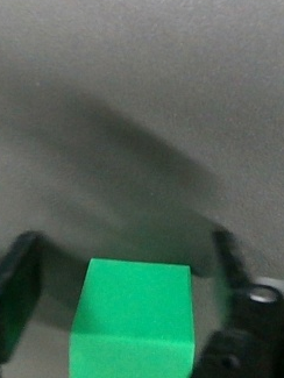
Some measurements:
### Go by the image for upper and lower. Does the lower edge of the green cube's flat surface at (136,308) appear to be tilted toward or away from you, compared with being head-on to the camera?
Toward.

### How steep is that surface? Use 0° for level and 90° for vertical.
89 degrees.

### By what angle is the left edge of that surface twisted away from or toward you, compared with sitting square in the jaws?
Toward by 4 degrees.

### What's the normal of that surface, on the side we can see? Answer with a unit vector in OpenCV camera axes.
x=0.04, y=-0.88, z=-0.47

